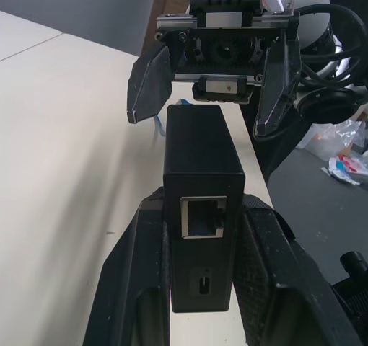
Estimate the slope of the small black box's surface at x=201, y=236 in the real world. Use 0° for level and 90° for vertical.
78°
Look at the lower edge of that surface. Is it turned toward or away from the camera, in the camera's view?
away
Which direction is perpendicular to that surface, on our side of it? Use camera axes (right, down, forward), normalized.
x=0.04, y=0.41, z=-0.91
